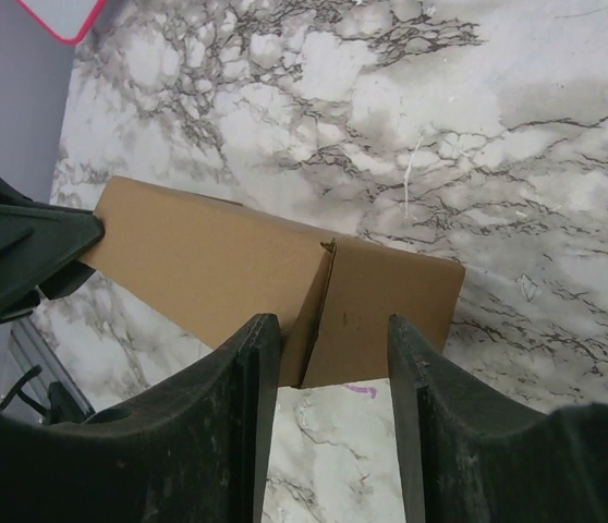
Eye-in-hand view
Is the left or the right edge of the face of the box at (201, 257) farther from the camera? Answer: The left edge.
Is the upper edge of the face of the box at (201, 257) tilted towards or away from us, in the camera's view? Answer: Away from us.
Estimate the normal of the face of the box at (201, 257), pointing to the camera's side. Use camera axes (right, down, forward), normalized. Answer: (-0.69, -0.22, -0.69)
